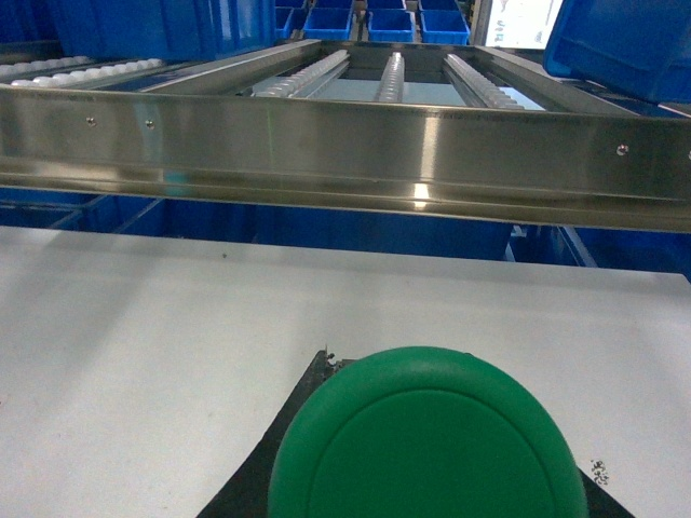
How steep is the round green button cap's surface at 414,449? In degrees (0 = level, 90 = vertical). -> 40°
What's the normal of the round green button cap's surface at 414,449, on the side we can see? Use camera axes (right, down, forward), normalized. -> (-0.09, -0.21, -0.97)
